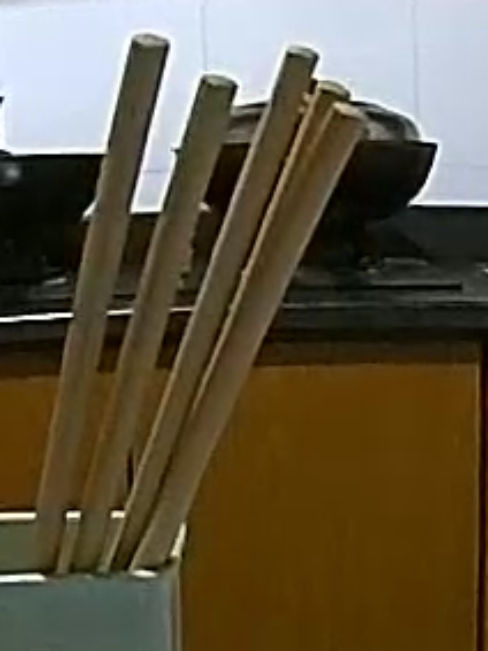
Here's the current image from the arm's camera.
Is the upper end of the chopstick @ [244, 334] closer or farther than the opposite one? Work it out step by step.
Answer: Ends: upper [348, 97]; lower [144, 574]
Axis, lower to upper (right, down, forward): [0.35, -0.85, -0.39]
Result: Closer.
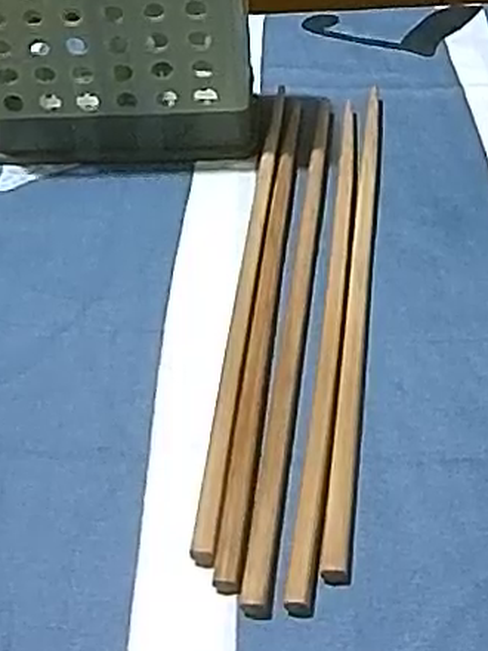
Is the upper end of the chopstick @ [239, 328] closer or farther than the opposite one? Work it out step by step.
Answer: Ends: upper [280, 90]; lower [200, 564]
Axis, lower to upper (right, down, forward): [0.12, -0.69, 0.71]
Result: Farther.
